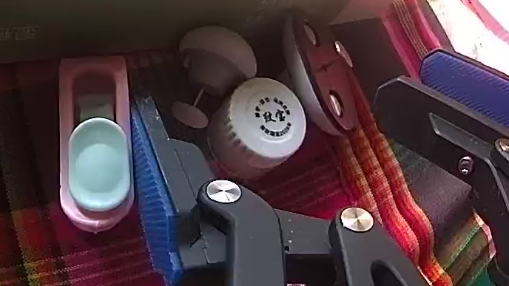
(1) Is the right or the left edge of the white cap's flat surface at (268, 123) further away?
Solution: right
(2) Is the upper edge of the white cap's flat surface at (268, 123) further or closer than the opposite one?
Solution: further
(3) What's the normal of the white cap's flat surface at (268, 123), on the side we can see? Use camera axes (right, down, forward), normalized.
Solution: x=0.47, y=-0.35, z=-0.81
